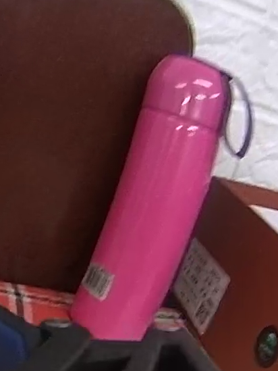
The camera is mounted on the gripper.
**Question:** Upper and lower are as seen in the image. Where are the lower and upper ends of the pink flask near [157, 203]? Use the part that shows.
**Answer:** [100, 341] and [196, 58]

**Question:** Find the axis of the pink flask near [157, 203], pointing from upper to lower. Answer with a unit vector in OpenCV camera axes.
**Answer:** [-0.34, 0.94, 0.06]

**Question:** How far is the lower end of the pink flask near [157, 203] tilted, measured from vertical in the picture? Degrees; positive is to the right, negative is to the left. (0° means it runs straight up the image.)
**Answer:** -19

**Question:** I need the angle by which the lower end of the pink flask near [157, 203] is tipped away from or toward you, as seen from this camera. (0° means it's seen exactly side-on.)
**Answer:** 5° away

